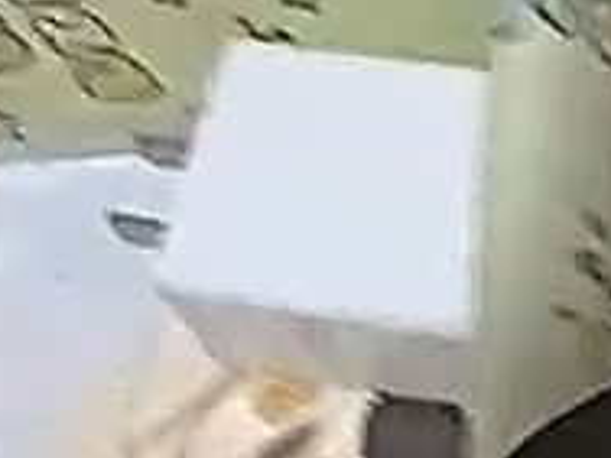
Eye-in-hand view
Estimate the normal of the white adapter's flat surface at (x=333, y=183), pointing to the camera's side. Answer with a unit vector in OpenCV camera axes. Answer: (-0.38, -0.43, -0.82)
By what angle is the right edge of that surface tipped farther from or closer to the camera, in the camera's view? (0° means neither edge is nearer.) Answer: 24 degrees closer.
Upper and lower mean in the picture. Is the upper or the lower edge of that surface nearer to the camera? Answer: Lower.
